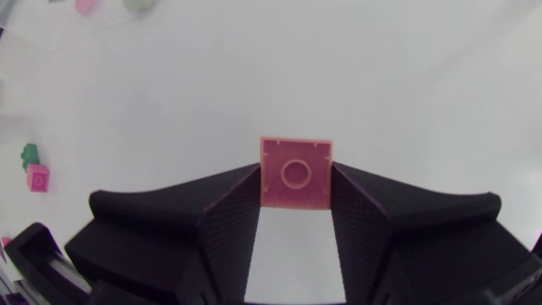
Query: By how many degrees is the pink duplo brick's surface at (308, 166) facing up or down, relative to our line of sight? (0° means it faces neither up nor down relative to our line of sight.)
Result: 12° down
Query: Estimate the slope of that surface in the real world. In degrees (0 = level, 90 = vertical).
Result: 12°
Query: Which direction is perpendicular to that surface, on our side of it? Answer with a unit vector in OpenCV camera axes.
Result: [-0.12, 0.15, -0.98]
